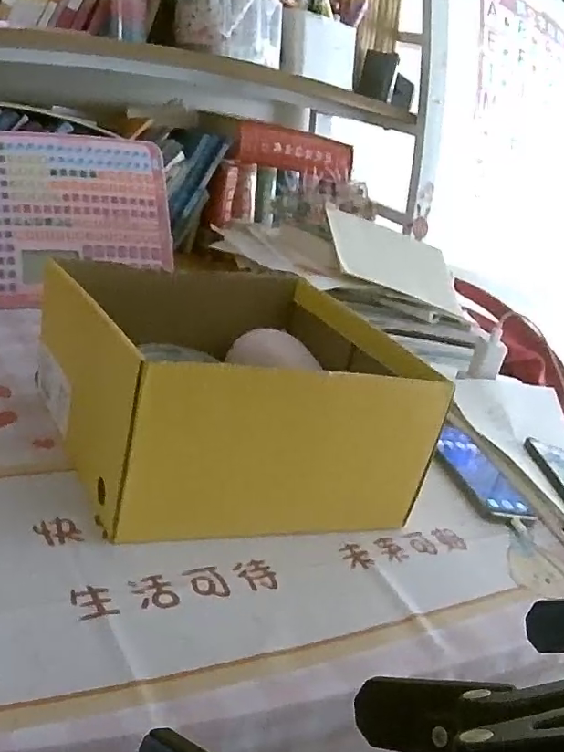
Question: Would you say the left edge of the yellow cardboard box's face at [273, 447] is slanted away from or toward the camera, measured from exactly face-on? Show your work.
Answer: Normal (right, down, forward): [0.49, 0.43, -0.76]
Result: Toward

